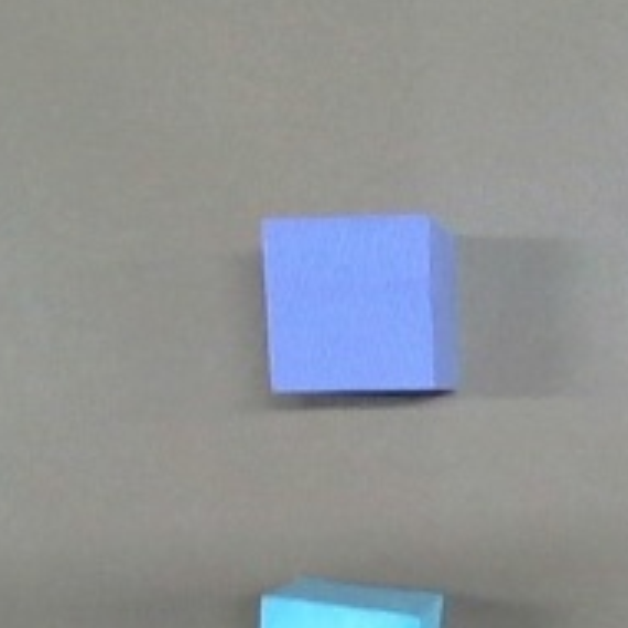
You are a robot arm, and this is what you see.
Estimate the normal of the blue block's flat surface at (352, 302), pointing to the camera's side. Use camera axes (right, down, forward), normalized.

(-0.25, -0.03, -0.97)

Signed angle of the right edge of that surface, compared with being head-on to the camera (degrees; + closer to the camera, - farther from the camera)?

13

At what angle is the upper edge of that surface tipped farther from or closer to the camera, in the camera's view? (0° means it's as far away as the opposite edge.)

farther by 2°

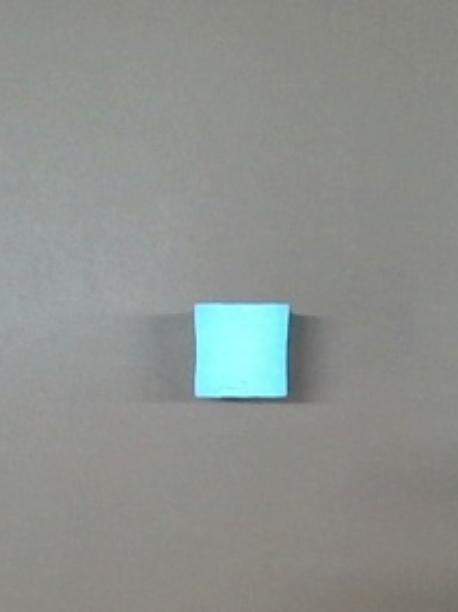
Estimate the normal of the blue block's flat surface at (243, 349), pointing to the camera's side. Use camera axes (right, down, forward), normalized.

(-0.02, -0.13, -0.99)

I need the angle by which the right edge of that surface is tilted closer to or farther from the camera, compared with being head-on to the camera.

0°

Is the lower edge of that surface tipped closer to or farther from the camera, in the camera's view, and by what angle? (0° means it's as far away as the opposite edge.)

closer by 4°

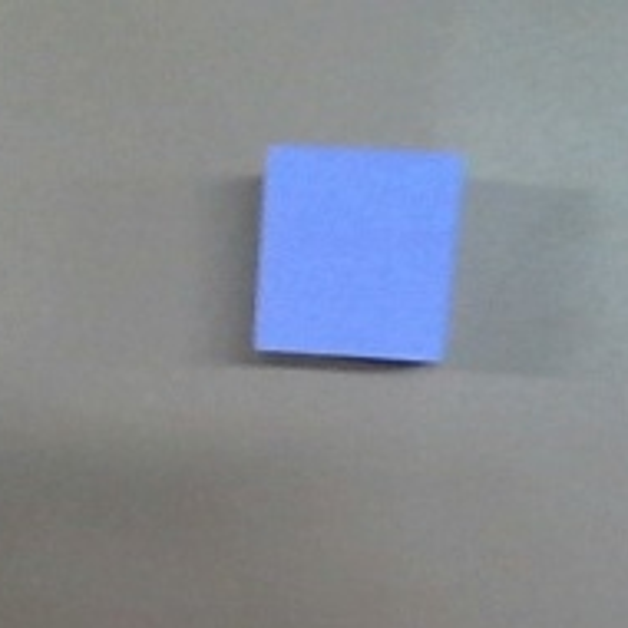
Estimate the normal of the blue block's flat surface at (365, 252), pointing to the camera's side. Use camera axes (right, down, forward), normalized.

(-0.11, 0.01, -0.99)

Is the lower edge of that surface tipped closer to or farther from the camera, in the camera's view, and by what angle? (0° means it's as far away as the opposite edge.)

closer by 2°

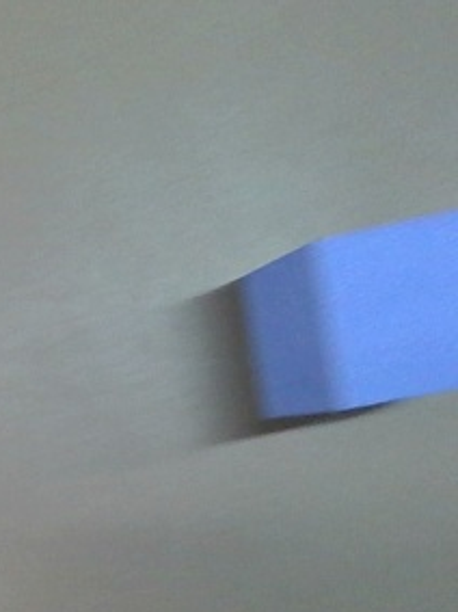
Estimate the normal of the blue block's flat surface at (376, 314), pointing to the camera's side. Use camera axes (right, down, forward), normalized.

(0.34, -0.13, -0.93)

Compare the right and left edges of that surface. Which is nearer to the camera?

left

